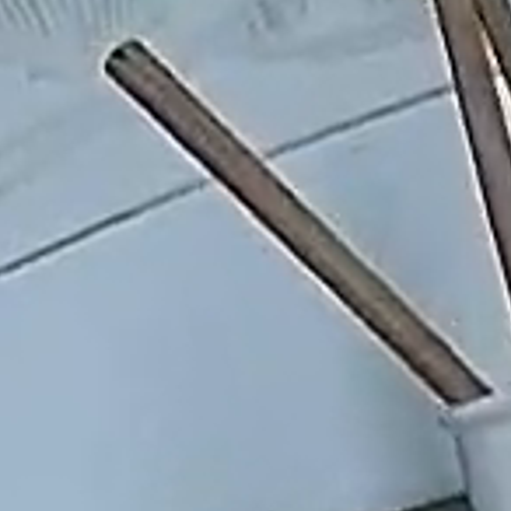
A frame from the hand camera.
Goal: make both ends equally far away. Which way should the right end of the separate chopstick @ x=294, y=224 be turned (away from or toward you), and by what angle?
turn it toward me by 2 degrees
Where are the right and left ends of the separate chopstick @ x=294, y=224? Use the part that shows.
x=476, y=404 and x=113, y=47
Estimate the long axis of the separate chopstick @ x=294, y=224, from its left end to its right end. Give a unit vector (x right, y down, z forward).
x=0.71, y=0.71, z=0.04
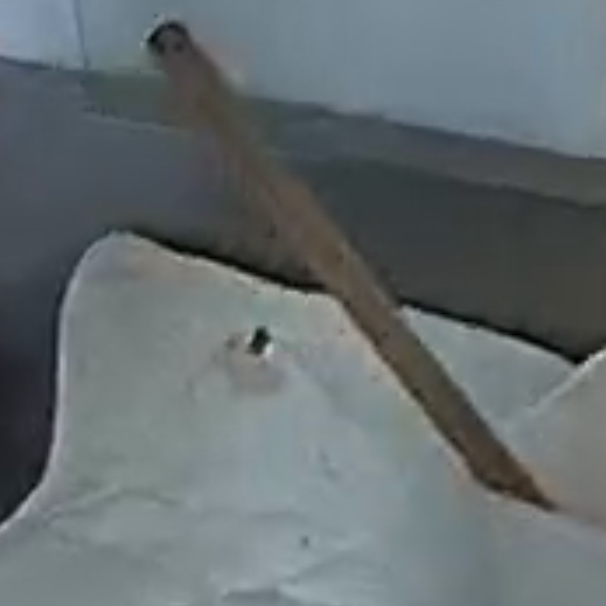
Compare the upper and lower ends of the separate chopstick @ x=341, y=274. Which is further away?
lower
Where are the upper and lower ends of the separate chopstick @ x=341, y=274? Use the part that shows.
x=156, y=28 and x=535, y=514
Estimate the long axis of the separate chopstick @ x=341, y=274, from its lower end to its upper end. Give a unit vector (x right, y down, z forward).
x=-0.62, y=-0.74, z=-0.27
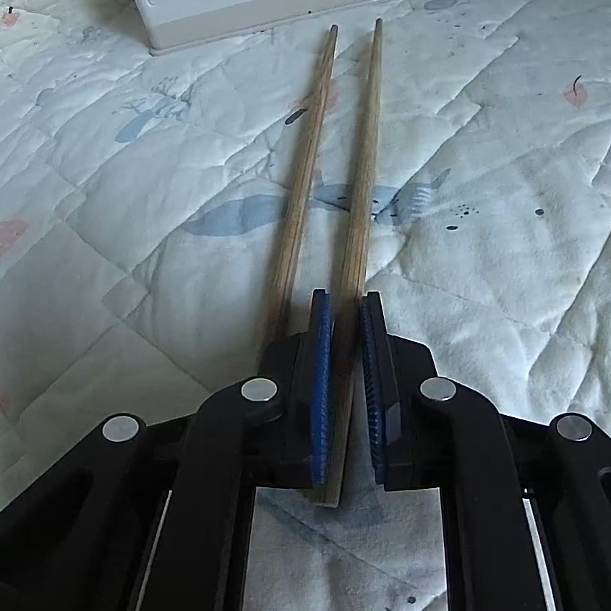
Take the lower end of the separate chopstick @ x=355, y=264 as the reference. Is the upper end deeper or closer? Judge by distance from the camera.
deeper
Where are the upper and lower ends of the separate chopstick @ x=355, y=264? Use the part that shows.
x=379, y=19 and x=327, y=506
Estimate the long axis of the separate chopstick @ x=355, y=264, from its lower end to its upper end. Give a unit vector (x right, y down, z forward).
x=0.15, y=-0.87, z=0.47
